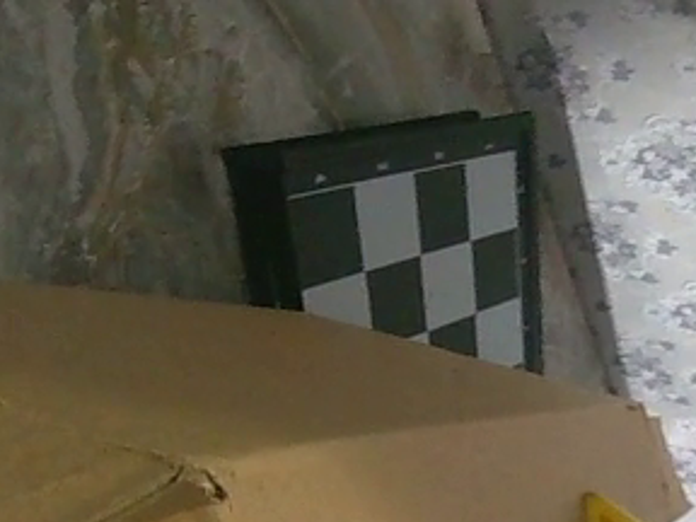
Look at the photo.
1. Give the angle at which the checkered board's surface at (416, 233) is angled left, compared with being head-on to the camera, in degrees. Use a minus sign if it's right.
-46
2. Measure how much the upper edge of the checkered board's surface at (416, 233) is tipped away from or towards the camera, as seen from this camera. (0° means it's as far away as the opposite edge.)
6 degrees towards the camera
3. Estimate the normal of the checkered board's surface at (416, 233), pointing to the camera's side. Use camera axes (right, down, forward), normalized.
[0.68, 0.08, -0.73]
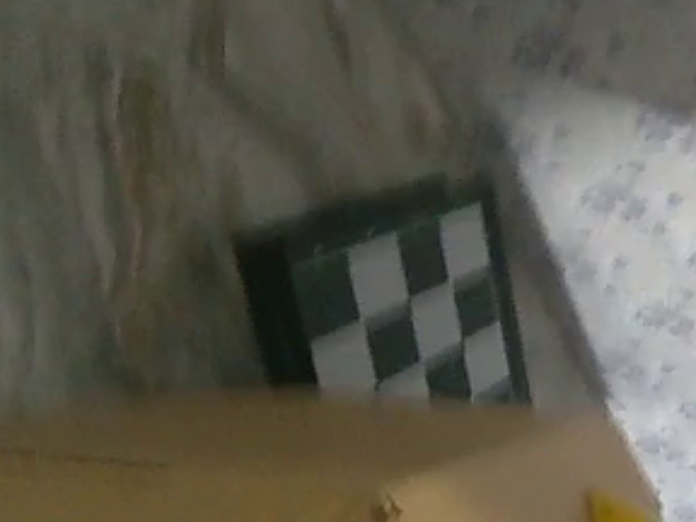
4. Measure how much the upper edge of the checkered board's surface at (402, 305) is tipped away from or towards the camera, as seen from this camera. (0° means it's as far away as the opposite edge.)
2 degrees towards the camera
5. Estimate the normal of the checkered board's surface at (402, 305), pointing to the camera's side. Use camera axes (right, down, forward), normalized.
[0.69, 0.00, -0.72]
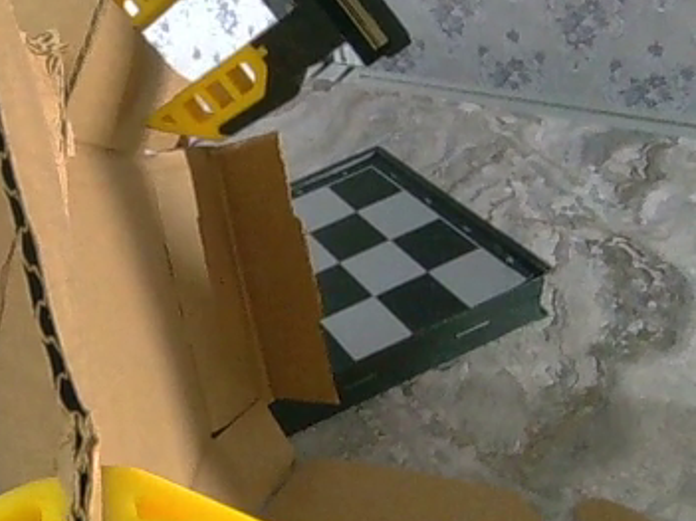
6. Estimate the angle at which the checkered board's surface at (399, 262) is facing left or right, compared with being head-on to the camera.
2 degrees left
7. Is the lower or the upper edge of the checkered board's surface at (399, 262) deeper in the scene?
The upper edge
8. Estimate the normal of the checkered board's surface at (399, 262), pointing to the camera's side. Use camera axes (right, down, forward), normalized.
[-0.06, -0.74, -0.67]
